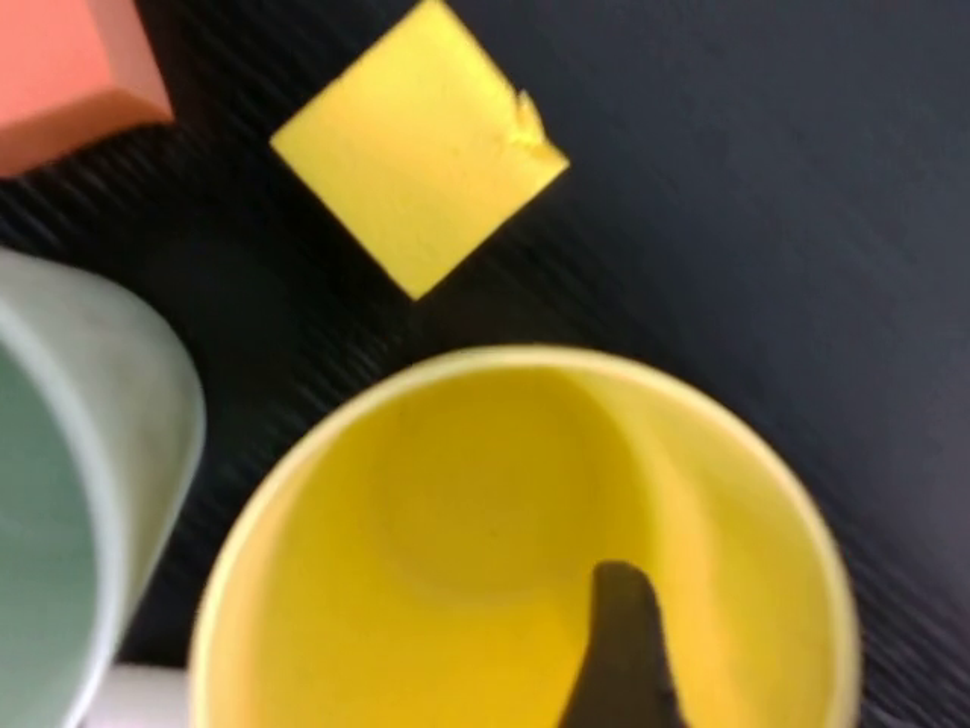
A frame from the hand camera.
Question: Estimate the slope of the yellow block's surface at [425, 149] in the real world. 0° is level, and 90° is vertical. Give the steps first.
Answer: Normal (right, down, forward): x=0.09, y=0.14, z=-0.99
Up: x=0.07, y=0.12, z=-0.99
Result: 2°

